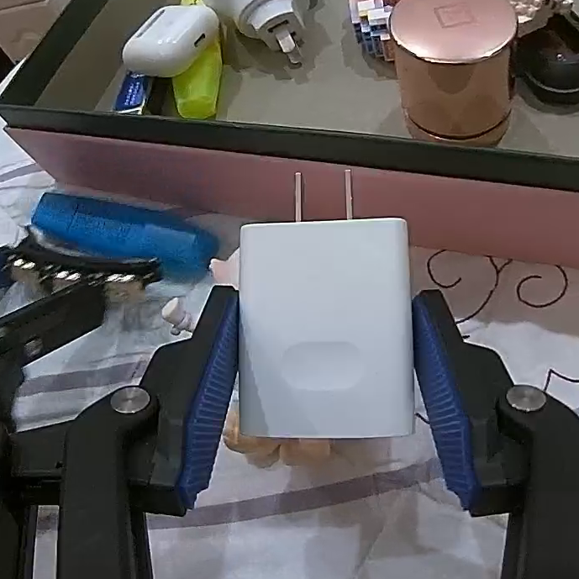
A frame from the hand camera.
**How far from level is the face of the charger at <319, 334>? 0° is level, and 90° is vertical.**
17°

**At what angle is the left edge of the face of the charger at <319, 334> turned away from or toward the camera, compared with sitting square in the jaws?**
6° away

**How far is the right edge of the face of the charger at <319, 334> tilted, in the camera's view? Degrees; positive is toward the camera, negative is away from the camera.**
6

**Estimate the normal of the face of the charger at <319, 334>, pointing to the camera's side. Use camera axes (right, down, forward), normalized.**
x=-0.17, y=-0.10, z=-0.98

